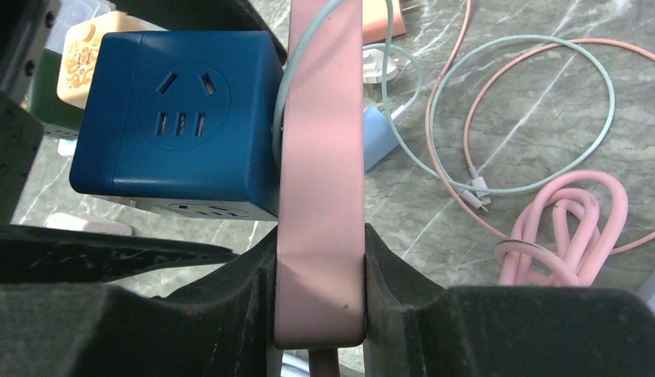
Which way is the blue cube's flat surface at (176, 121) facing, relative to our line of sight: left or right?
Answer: Left.
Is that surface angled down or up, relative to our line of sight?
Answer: Up.
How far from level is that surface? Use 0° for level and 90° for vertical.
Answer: 19 deg.
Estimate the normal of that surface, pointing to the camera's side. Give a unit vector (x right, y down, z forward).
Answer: [-0.07, -0.20, -0.98]
